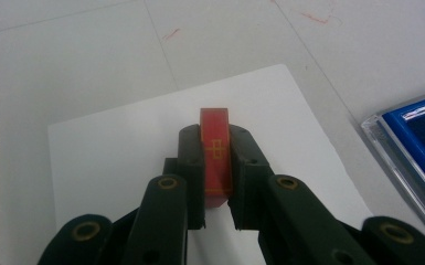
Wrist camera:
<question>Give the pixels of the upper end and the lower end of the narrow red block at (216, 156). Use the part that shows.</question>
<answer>(213, 108) and (220, 207)</answer>
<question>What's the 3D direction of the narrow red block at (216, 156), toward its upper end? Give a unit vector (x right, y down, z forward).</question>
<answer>(-0.05, -0.91, 0.42)</answer>
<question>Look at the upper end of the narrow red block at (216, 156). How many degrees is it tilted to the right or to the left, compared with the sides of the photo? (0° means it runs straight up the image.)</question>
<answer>Left by 4°</answer>
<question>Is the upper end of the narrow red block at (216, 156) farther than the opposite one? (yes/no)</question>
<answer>Yes</answer>
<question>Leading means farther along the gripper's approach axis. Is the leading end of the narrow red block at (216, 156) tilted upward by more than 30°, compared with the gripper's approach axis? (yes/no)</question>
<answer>Yes</answer>
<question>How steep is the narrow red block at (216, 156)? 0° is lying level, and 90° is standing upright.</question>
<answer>2°</answer>
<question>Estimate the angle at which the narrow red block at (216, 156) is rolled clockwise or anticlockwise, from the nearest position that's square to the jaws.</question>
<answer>Anticlockwise by 1°</answer>
